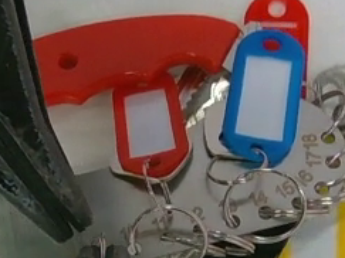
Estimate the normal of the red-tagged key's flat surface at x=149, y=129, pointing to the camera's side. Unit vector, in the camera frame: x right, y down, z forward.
(-0.08, -0.32, -0.95)
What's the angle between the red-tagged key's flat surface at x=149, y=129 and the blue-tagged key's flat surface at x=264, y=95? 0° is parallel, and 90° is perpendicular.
8 degrees
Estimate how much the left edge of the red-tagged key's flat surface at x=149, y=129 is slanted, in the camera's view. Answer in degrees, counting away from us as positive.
7
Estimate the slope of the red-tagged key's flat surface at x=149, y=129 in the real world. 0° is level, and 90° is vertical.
10 degrees
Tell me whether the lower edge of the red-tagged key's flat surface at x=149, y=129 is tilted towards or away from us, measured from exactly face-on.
towards
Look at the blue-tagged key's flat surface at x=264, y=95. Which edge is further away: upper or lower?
the upper edge
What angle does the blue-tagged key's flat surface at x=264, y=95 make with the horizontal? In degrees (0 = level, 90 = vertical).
12 degrees
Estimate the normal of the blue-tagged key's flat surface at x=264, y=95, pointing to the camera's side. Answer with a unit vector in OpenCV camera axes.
(0.04, -0.39, -0.92)
